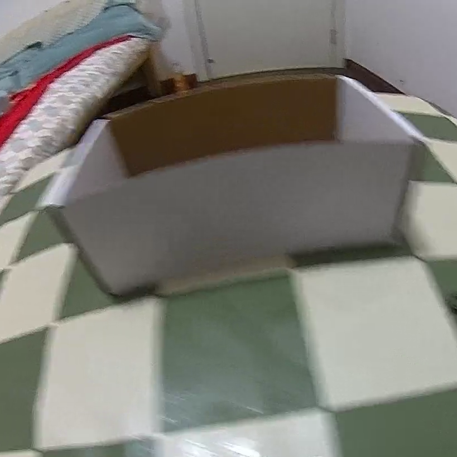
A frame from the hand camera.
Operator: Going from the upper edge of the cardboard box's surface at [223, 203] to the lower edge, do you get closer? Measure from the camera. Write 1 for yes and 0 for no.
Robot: 0
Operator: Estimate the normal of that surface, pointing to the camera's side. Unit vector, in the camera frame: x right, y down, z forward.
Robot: x=0.09, y=0.63, z=-0.77
